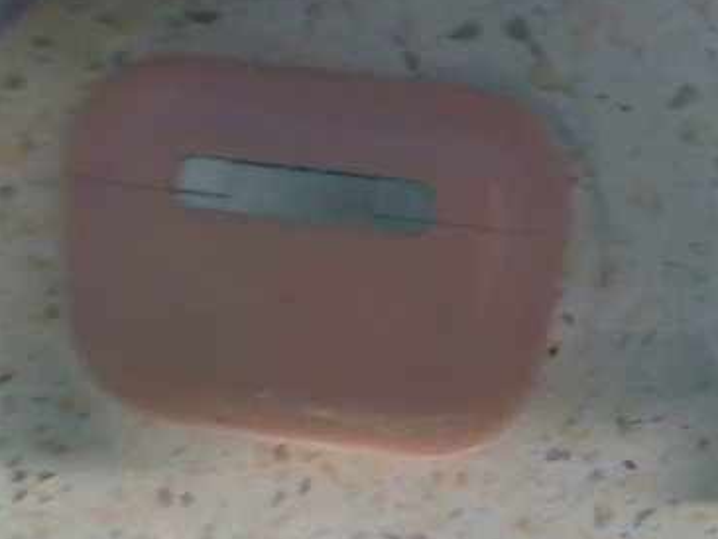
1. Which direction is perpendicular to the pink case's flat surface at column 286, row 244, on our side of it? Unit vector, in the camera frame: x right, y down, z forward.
x=-0.15, y=0.03, z=-0.99
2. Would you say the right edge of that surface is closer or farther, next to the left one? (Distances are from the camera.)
Closer.
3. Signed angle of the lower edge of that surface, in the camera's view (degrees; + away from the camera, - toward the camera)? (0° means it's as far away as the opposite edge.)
0
